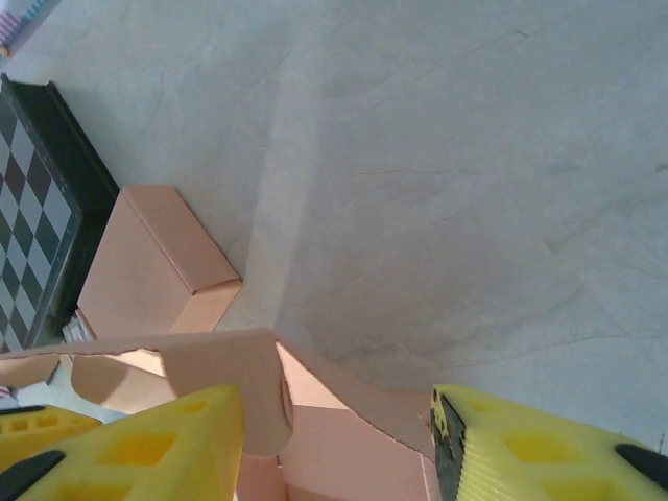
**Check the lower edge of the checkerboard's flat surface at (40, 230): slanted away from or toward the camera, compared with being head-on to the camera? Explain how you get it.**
Normal (right, down, forward): [-0.55, 0.16, -0.82]
Result: Away.

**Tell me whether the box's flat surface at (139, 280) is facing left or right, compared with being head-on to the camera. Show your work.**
Normal (right, down, forward): [-0.55, 0.16, -0.82]
Result: Left.

